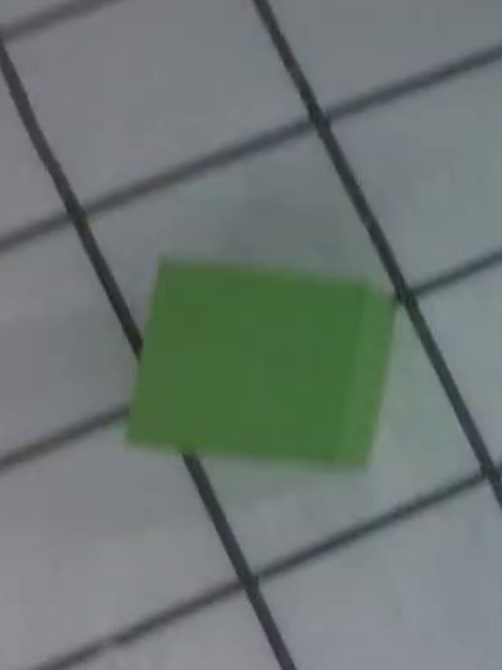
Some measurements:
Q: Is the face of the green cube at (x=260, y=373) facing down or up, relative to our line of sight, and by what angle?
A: 6° up
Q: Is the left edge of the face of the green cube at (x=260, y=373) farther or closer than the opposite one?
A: farther
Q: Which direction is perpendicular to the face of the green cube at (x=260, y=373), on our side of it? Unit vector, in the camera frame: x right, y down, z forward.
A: x=-0.21, y=-0.12, z=-0.97
